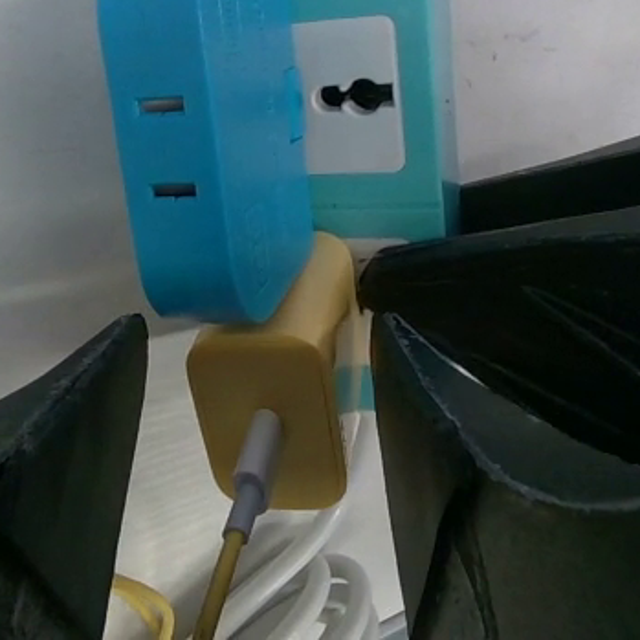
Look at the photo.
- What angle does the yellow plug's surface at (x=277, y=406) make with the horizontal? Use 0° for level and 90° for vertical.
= 38°
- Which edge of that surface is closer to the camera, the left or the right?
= right
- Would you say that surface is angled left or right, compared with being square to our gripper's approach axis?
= left
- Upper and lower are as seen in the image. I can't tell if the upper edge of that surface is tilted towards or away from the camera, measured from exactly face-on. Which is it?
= towards
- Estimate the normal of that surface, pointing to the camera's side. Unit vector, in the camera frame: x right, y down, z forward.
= x=-0.09, y=0.44, z=-0.89
